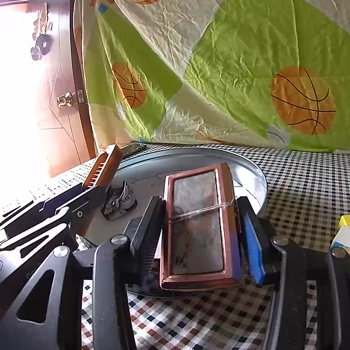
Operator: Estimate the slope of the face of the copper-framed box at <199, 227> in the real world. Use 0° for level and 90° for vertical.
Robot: 28°.
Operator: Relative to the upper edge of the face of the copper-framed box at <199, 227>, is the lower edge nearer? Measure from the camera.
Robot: Yes.
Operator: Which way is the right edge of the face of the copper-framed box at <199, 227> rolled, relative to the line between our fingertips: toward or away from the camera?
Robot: Toward the camera.
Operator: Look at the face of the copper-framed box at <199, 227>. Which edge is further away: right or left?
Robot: The left edge.
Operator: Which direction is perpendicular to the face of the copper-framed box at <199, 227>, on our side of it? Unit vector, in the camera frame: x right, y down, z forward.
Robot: [-0.38, -0.56, -0.73]
